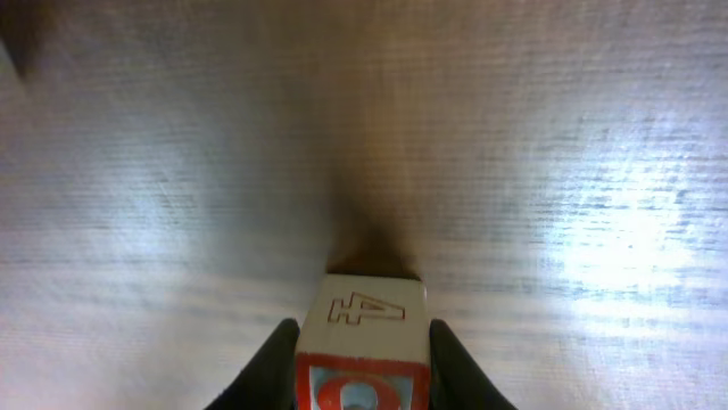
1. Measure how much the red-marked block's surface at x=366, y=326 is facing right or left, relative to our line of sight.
right by 5°
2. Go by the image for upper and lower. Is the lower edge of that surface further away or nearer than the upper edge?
nearer
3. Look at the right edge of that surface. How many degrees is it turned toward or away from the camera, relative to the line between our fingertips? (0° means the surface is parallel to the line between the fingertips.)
away from the camera by 2°
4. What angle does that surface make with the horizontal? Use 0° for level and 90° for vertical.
74°
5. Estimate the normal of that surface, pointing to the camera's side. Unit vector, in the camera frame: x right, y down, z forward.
(0.04, -0.96, -0.29)
